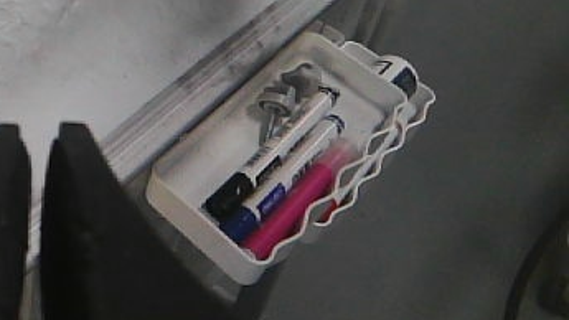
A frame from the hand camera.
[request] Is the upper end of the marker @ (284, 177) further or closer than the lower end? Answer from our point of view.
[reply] Further.
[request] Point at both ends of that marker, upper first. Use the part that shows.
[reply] (338, 117) and (230, 238)
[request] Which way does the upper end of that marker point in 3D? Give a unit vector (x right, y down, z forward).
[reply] [0.51, -0.55, 0.66]
